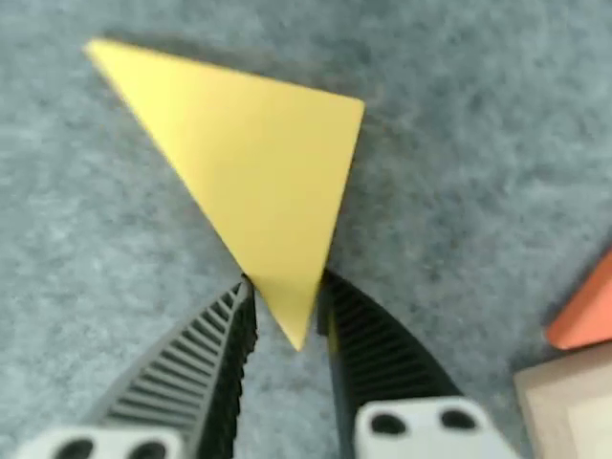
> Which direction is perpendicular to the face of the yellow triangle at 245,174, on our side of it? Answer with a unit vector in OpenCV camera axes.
(0.01, 0.24, -0.97)
